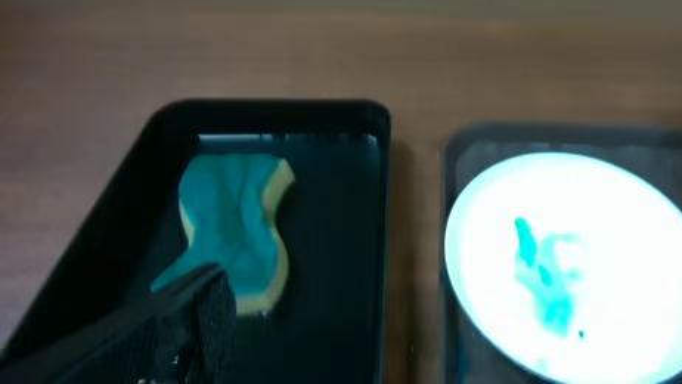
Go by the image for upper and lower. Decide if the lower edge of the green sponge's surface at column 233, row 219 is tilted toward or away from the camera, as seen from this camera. toward
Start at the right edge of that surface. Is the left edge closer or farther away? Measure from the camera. farther away
